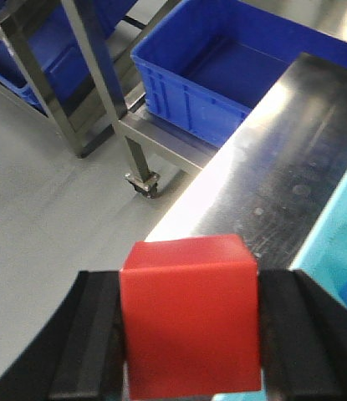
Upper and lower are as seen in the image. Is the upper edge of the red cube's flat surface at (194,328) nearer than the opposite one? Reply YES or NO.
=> YES
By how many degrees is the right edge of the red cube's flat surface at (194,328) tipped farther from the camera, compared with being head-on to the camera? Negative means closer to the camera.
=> 5
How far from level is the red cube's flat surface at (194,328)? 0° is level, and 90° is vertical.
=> 40 degrees
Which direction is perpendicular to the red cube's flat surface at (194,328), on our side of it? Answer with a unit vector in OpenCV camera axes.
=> (0.03, 0.16, -0.99)
